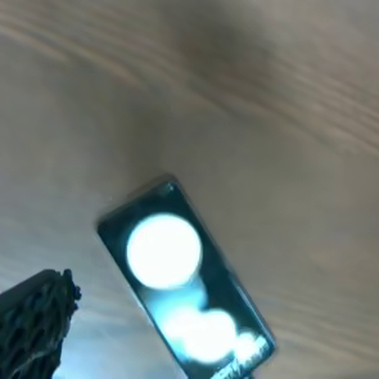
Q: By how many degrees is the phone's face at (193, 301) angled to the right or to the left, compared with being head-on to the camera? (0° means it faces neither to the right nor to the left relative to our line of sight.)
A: 9 deg right
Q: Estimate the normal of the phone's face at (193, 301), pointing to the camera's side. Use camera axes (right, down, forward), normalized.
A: [0.15, -0.09, -0.98]
